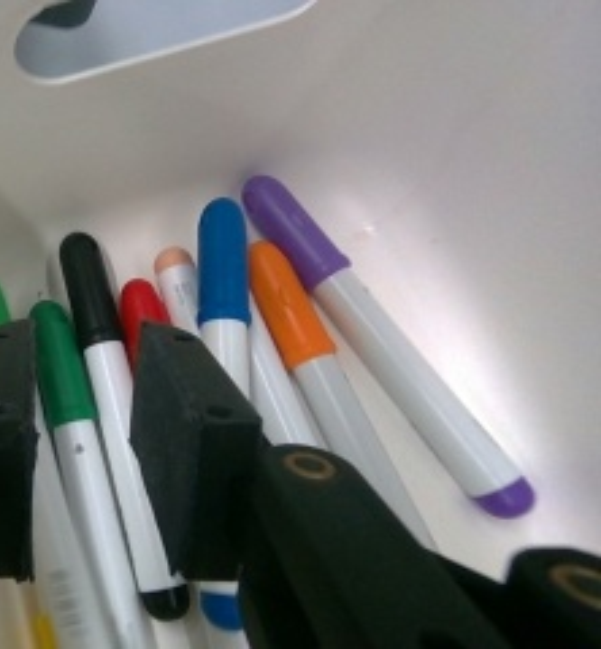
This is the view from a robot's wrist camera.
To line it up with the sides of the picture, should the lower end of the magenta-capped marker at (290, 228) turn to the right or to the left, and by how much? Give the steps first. Ends: lower (331, 277); upper (250, 180)
Result: turn it left by 40 deg
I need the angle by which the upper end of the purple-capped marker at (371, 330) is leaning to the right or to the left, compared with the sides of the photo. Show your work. Ends: upper (250, 179); lower (519, 514)
Result: left by 39 deg
